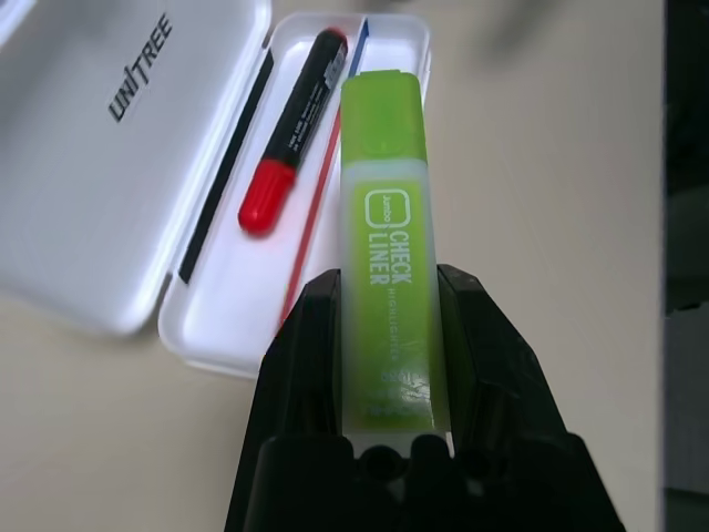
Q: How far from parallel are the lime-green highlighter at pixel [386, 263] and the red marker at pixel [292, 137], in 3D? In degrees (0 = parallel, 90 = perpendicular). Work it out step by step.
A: Ends: upper [378, 71]; lower [394, 455]
Axis, lower to upper (right, down, forward): x=-0.01, y=-0.93, z=0.36
Other ends: upper [338, 30]; lower [251, 234]
Other axis, lower to upper: x=0.28, y=-0.89, z=0.37
Result: 17°
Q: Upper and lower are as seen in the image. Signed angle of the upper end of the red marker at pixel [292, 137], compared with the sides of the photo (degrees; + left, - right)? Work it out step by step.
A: Ends: upper [338, 30]; lower [251, 234]
Result: -23
